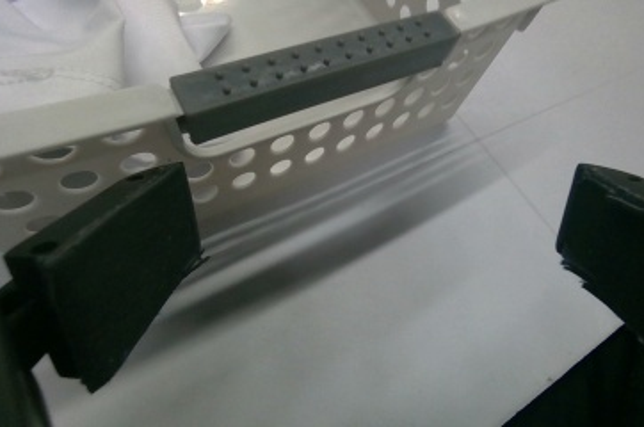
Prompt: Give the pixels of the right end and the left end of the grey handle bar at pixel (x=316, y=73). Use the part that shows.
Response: (x=459, y=31) and (x=176, y=115)

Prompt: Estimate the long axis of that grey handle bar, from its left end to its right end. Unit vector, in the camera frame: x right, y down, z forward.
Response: x=0.86, y=-0.39, z=0.32

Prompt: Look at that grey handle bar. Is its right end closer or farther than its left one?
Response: farther

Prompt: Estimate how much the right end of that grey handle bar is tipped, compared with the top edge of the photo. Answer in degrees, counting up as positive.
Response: 16

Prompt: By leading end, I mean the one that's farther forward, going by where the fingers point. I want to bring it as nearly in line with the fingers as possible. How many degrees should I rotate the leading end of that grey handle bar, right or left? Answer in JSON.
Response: {"turn": "left", "degrees": 60}

